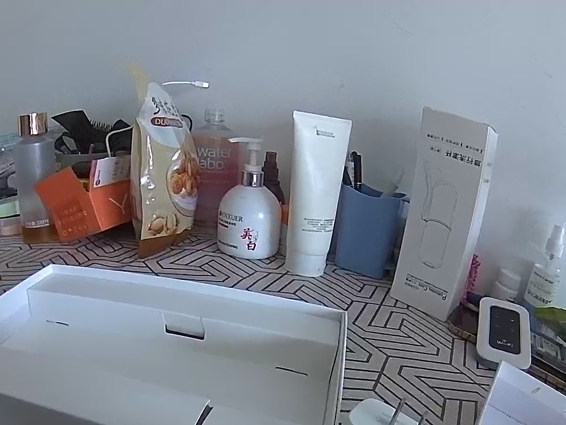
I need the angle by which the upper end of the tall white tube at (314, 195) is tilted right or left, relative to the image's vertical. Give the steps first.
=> Ends: upper (322, 114); lower (304, 275)
Result: 6 deg right
